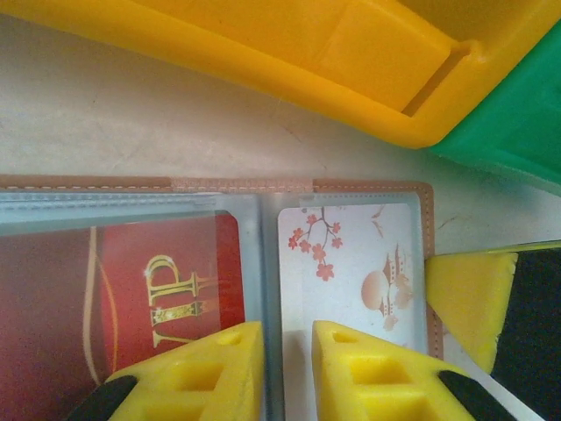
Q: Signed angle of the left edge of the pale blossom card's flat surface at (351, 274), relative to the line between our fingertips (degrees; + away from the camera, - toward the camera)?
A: -30
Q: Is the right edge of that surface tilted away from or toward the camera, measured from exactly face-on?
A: Away
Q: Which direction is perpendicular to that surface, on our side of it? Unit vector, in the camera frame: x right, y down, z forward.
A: x=0.49, y=-0.09, z=-0.87
